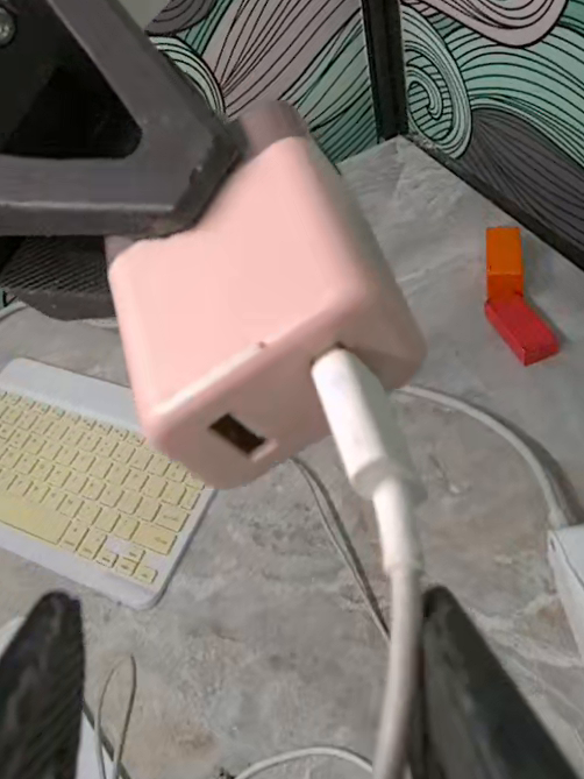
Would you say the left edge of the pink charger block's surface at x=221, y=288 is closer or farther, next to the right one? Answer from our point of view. Farther.
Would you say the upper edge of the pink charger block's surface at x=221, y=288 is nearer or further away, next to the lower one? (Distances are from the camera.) Further away.
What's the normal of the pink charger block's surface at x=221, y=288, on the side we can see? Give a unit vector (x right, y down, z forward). x=-0.44, y=-0.30, z=-0.85
